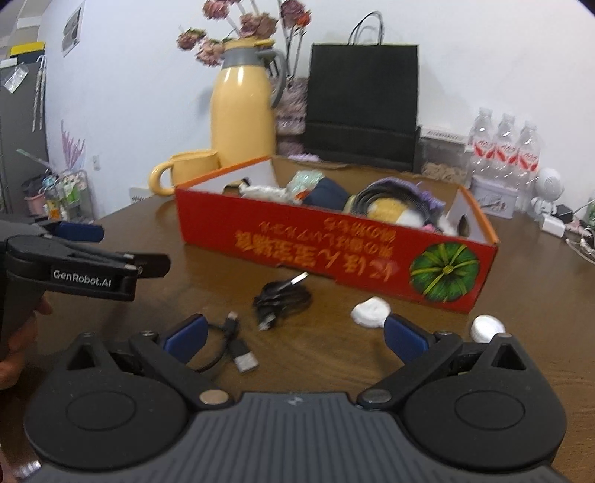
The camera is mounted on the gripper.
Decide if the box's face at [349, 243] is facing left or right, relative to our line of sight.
left
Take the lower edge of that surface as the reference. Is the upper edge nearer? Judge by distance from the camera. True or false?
true
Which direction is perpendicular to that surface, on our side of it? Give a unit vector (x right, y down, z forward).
x=-0.40, y=0.44, z=-0.80
